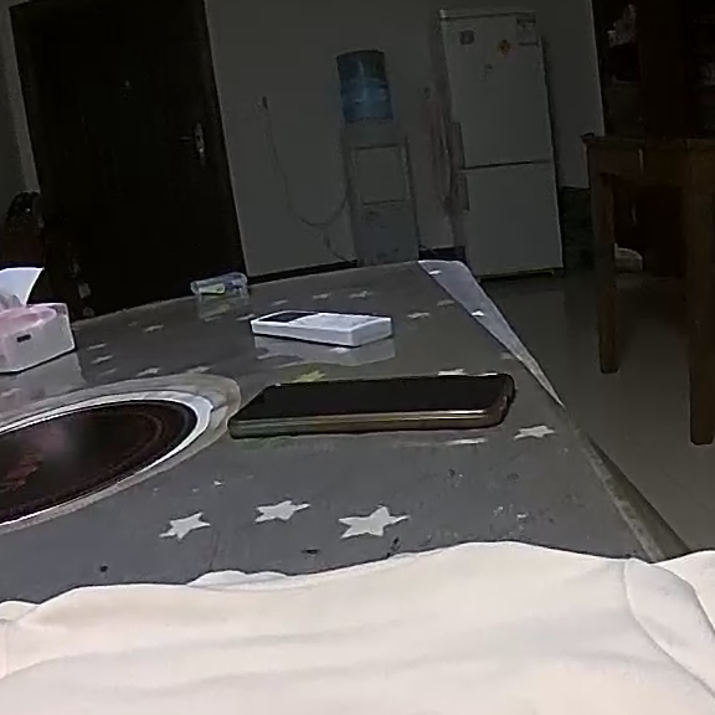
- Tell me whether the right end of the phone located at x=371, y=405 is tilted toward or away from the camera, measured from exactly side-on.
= toward the camera
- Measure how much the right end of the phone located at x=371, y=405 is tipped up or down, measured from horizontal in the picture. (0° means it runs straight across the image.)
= 3 deg up
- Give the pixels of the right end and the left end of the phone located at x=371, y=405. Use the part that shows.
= x=515, y=400 and x=228, y=414
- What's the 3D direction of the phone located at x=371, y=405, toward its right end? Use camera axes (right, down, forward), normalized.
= (0.96, -0.06, -0.28)
